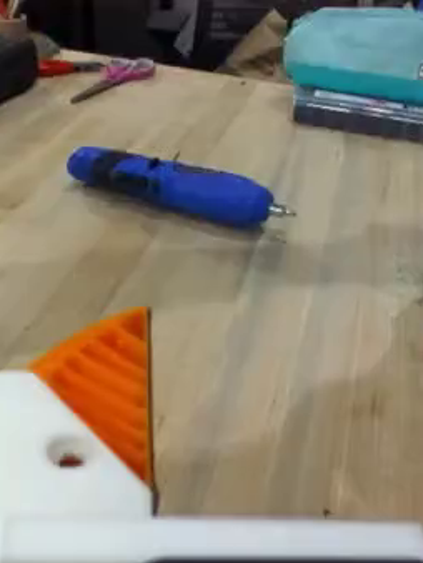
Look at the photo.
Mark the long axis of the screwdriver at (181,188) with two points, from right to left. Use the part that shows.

(293,219) and (68,157)

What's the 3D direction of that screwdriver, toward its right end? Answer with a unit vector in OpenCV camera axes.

x=0.92, y=0.30, z=-0.26

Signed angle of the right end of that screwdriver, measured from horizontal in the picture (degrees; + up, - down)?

-15

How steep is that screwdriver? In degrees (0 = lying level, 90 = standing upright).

0°

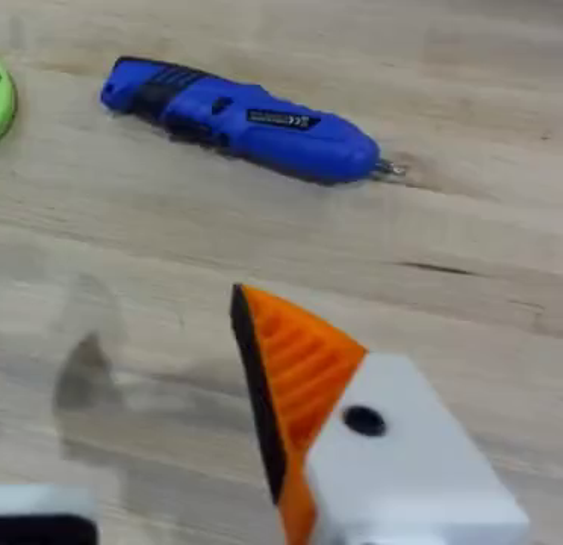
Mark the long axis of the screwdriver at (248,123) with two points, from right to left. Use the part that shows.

(402,177) and (107,74)

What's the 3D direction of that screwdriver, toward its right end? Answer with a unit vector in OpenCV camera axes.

x=0.91, y=0.38, z=0.14

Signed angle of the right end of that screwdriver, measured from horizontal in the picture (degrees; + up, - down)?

-19

